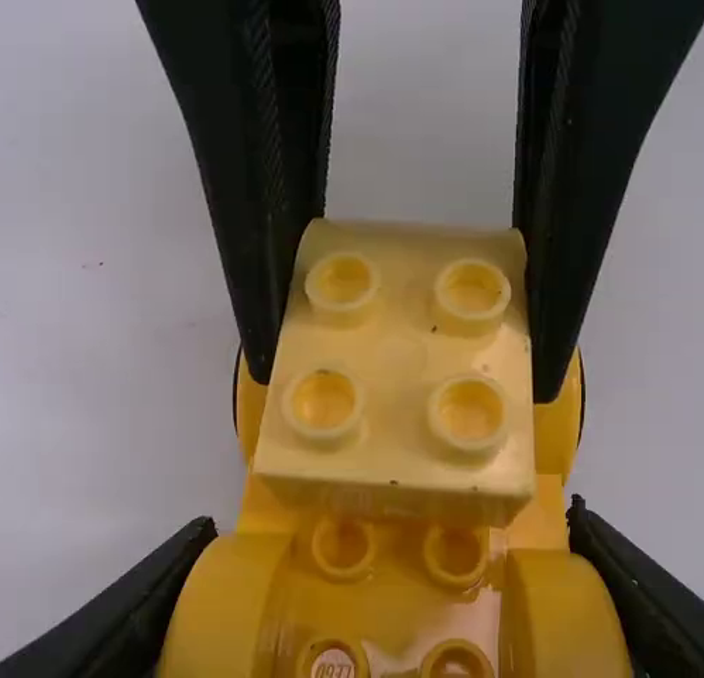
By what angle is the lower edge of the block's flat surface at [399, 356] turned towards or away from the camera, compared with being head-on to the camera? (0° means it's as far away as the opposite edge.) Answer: 25 deg towards the camera
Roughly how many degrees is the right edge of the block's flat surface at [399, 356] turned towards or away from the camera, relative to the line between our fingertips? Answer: 2 deg away from the camera
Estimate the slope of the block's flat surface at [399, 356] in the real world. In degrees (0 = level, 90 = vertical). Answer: 8 deg
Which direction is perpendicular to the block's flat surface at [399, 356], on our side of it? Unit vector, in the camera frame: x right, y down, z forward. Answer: x=-0.04, y=-0.45, z=-0.89
